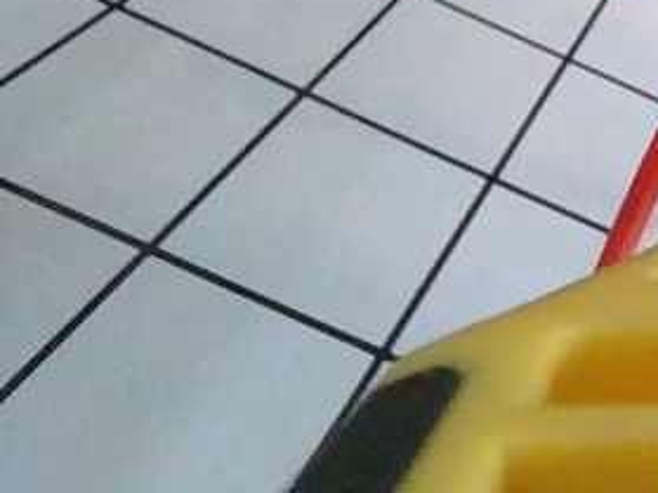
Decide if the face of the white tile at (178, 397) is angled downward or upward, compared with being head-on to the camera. up
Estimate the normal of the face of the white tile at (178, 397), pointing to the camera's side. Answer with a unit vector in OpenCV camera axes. x=0.09, y=-0.58, z=-0.81
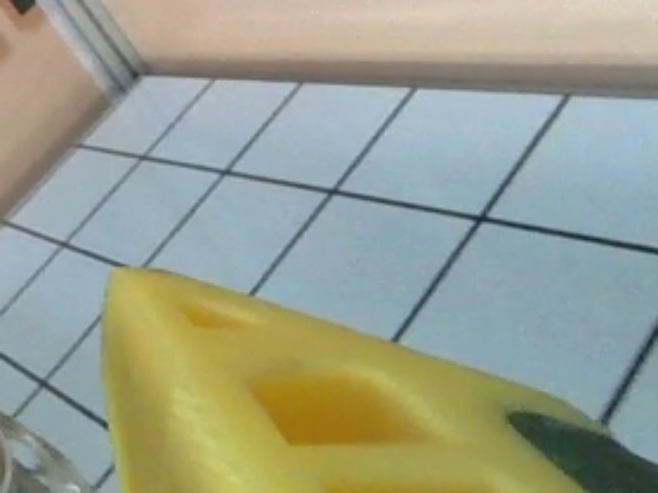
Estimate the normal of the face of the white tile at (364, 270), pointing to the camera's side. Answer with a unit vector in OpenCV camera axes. x=-0.44, y=-0.67, z=-0.60
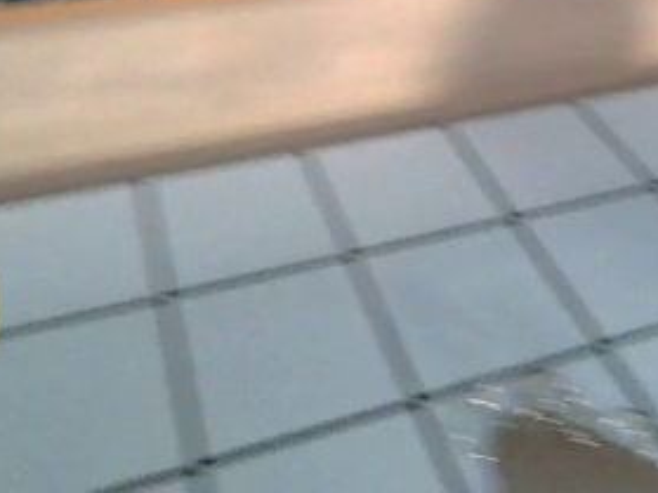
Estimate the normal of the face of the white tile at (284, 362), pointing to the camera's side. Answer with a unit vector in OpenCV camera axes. x=0.01, y=-0.74, z=-0.67
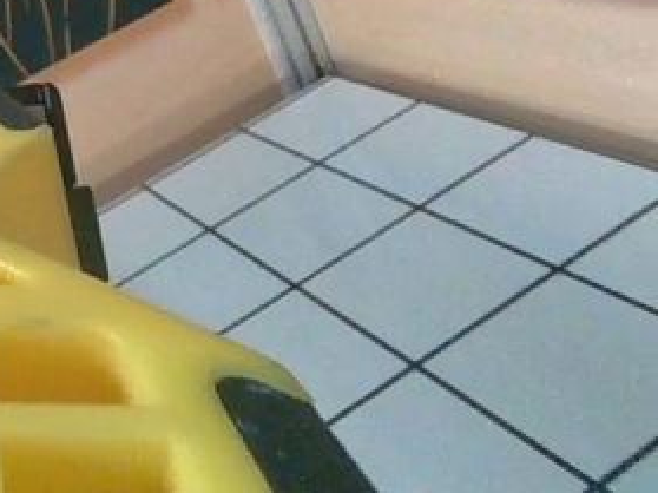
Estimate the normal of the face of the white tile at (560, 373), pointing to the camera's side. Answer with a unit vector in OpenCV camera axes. x=-0.27, y=-0.79, z=-0.55
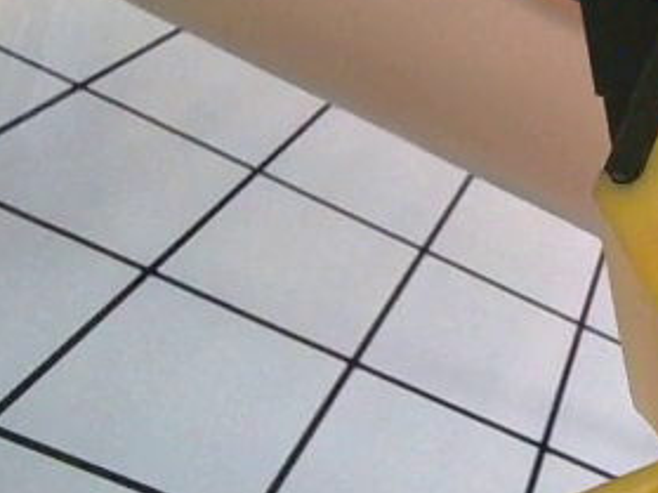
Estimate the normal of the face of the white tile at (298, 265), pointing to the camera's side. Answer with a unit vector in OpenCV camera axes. x=0.27, y=-0.72, z=-0.64
